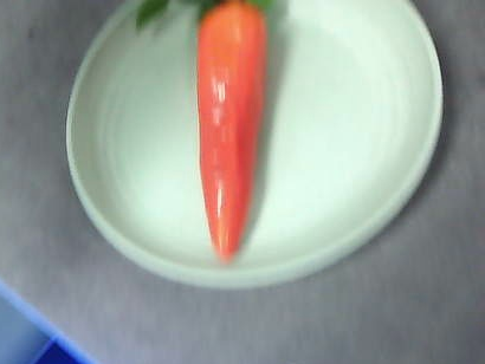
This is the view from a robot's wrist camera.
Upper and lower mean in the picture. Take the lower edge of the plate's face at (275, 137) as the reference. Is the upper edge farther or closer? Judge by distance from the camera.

farther

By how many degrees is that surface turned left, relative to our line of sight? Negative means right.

3

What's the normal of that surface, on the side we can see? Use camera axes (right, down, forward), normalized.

x=-0.10, y=-0.36, z=-0.93

